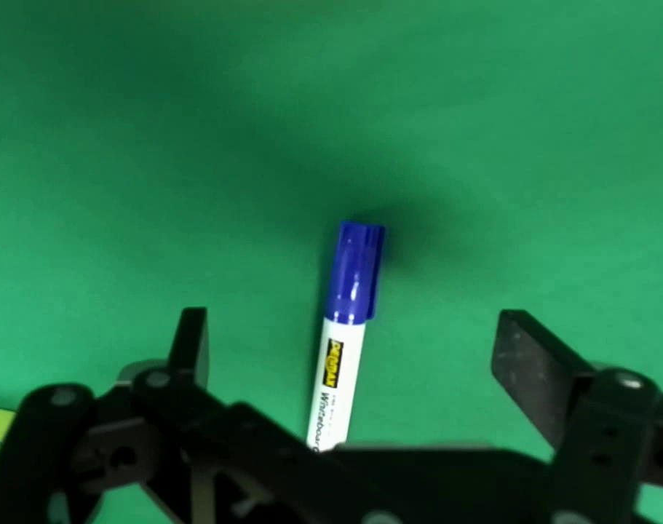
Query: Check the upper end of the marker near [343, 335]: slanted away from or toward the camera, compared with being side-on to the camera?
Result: toward
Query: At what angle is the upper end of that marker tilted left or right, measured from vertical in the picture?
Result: right by 11°
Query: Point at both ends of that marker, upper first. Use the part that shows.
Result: [365, 223] and [321, 452]
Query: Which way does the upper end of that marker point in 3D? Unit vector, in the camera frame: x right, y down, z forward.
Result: x=0.17, y=-0.96, z=-0.20
